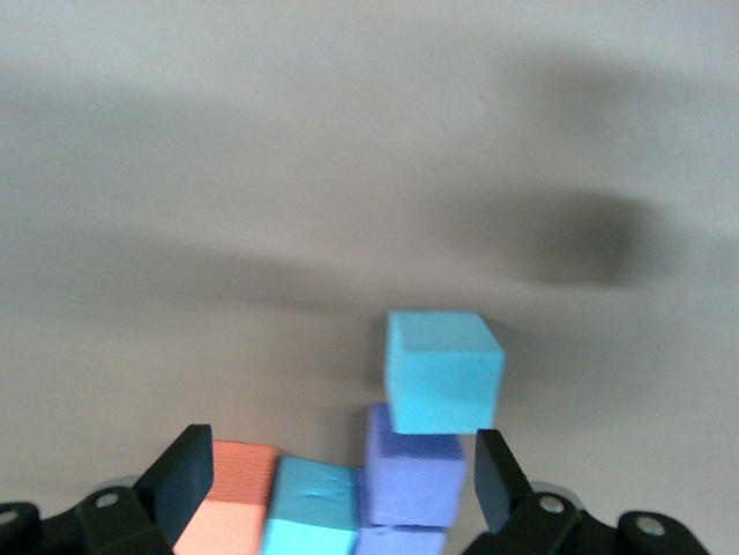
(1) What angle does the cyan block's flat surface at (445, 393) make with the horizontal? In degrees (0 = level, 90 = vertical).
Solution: 1°
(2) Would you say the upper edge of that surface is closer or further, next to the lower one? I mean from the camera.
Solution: Closer
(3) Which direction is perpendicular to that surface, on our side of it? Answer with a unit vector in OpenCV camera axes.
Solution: (0.04, 0.32, -0.95)
